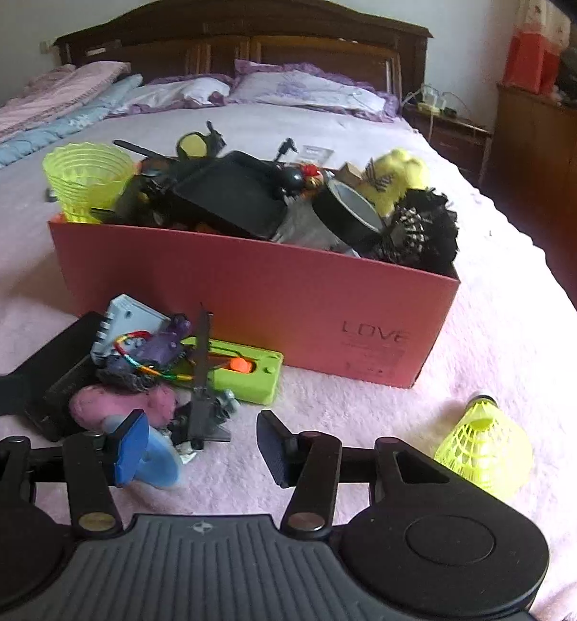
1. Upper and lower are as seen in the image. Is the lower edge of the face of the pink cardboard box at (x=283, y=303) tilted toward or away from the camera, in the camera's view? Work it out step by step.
Normal (right, down, forward): [-0.16, 0.60, -0.78]
Result: Away from the camera
